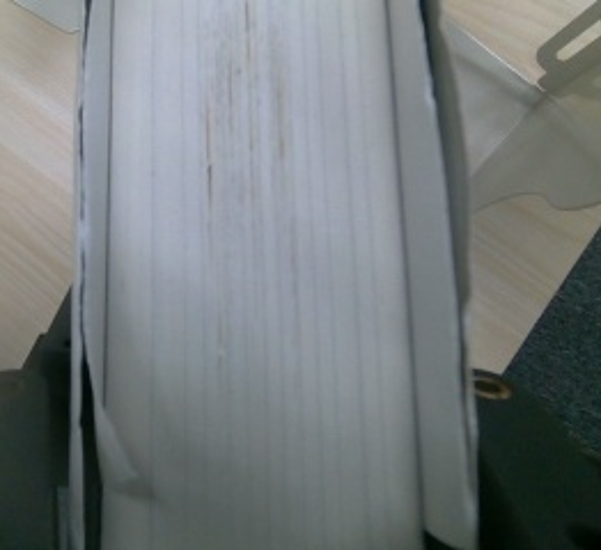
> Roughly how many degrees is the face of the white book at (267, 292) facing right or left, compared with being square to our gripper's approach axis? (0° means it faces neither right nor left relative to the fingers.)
5 degrees left
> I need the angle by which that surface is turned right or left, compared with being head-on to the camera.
7 degrees right
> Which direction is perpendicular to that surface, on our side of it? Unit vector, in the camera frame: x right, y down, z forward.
[0.18, -0.11, -0.98]
